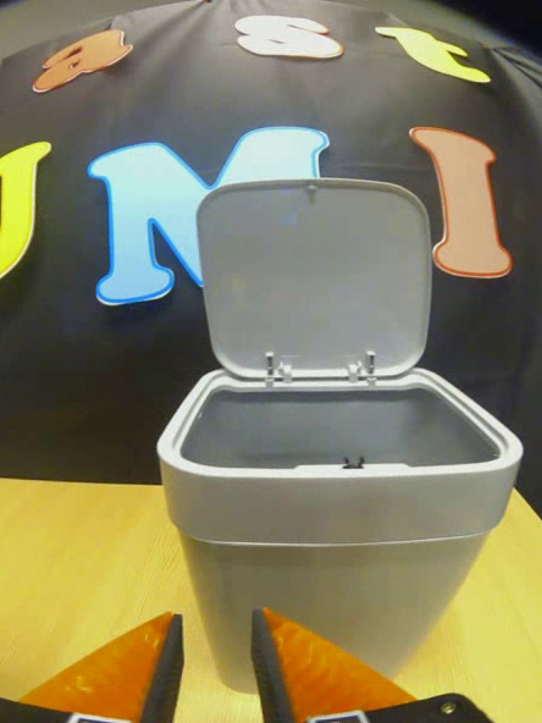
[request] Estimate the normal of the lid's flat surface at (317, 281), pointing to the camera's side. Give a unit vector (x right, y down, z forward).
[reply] x=-0.04, y=0.33, z=-0.94
